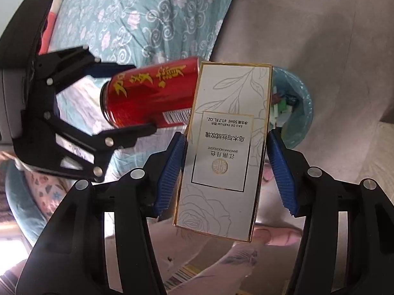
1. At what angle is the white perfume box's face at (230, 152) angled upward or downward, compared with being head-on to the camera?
2 degrees up
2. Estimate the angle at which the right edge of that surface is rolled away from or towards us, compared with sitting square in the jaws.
14 degrees towards
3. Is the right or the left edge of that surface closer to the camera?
right
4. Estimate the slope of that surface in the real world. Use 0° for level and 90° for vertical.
18 degrees
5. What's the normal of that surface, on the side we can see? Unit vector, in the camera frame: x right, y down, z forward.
[-0.38, -0.07, -0.92]
